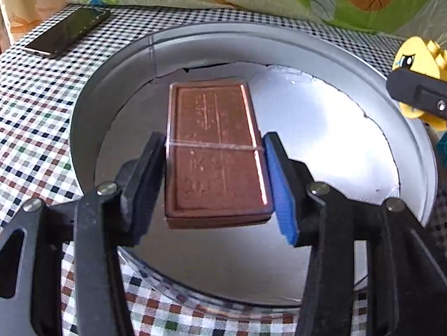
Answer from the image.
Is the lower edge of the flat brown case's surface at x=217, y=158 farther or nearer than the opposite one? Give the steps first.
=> Normal (right, down, forward): (0.07, -0.36, -0.93)
Result: Nearer
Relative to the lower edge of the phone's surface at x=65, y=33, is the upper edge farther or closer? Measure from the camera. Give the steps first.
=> Normal (right, down, forward): (0.10, -0.55, -0.83)
Result: Farther
